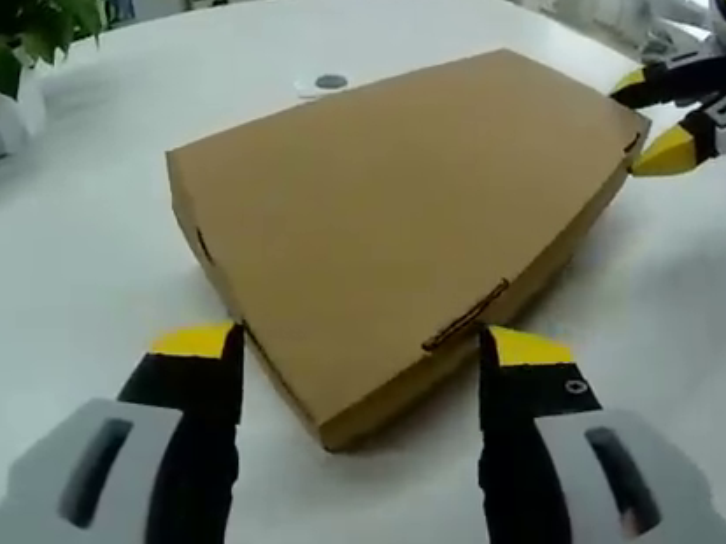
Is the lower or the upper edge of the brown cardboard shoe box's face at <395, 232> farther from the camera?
the upper edge
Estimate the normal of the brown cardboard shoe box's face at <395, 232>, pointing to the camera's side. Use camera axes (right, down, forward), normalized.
[0.05, -0.58, -0.81]
